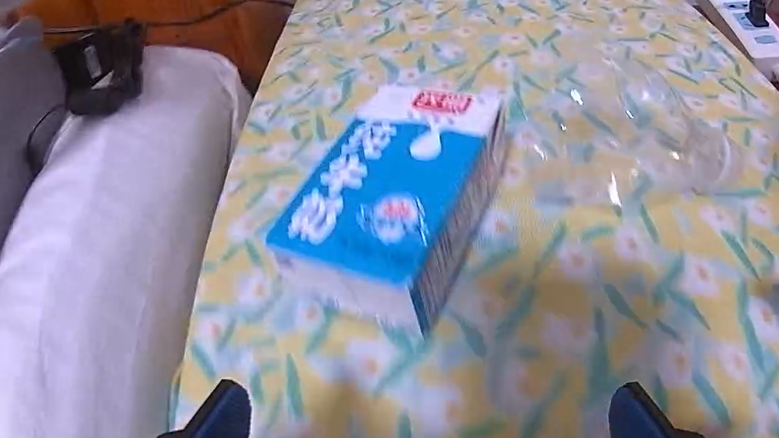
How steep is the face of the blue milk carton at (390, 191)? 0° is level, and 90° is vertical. 2°.
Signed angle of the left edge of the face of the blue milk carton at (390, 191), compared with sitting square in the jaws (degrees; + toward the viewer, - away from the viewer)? -7
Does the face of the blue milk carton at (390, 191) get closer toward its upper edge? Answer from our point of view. No.
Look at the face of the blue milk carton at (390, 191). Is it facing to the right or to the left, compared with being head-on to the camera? To the left.
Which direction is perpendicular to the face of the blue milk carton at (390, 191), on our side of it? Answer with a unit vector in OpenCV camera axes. x=-0.17, y=-0.63, z=-0.76
